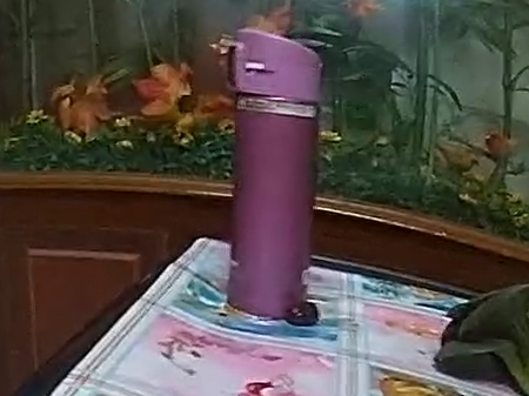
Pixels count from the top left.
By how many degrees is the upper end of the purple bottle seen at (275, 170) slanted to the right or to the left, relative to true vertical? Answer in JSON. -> {"direction": "left", "degrees": 4}
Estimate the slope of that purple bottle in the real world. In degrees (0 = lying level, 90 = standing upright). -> 86°
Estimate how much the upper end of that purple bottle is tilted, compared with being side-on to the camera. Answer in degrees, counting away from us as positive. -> -7
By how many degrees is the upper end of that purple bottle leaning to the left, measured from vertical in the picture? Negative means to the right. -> -1
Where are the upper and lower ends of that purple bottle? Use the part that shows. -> (274, 20) and (268, 322)
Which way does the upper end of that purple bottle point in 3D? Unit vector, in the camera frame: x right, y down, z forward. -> x=0.07, y=-0.99, z=-0.15
